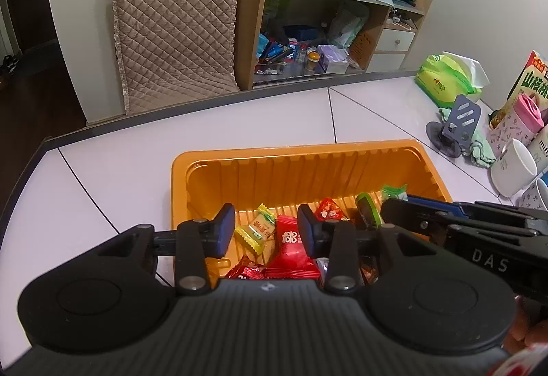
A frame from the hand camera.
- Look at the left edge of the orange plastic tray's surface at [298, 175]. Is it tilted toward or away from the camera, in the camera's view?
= Toward the camera.
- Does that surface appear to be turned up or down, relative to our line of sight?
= Down.
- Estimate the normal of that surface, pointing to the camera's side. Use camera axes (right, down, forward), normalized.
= x=0.24, y=0.69, z=-0.68
